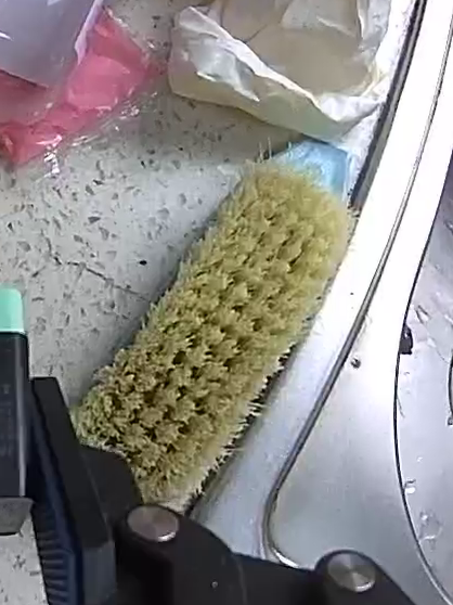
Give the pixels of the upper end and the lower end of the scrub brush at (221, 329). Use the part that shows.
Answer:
(315, 173) and (115, 478)
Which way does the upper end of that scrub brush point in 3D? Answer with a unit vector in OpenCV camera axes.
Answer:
(0.53, -0.80, 0.27)
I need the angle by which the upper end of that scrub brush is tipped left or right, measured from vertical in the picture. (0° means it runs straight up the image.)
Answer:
33 degrees right.
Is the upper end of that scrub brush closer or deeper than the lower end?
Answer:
Deeper.
